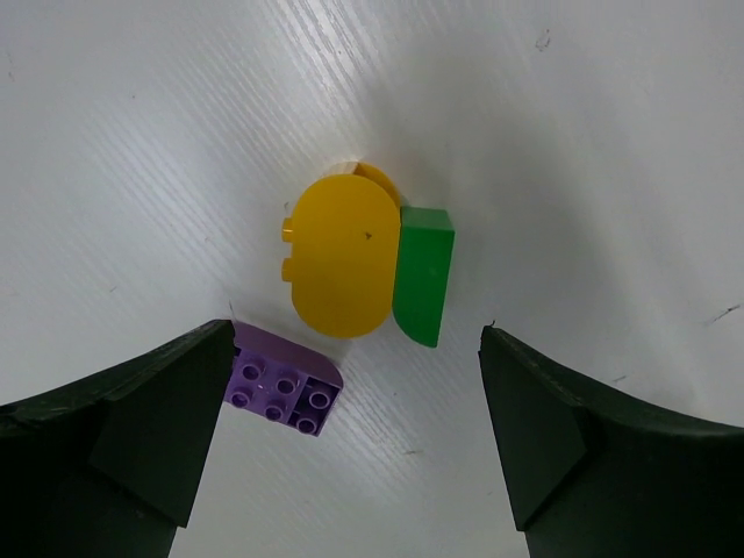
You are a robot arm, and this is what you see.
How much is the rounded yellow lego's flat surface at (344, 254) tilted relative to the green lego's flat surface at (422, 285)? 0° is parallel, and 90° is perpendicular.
1°

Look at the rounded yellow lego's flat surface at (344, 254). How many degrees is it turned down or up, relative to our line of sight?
18° down

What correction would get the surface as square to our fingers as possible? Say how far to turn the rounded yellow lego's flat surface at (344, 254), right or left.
Turn it 3° right

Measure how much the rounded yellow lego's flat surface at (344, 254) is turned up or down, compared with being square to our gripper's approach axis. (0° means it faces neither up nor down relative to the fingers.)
29° up

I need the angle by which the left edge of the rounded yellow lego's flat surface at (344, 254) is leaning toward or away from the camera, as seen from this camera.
7° away

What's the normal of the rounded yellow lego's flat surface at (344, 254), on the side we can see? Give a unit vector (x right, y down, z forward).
(-0.05, 0.35, -0.93)

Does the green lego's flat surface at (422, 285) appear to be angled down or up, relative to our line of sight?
Down

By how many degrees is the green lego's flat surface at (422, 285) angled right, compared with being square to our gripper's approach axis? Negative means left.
-2

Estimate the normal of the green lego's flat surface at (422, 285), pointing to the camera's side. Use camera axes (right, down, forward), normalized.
(-0.04, 0.37, -0.93)

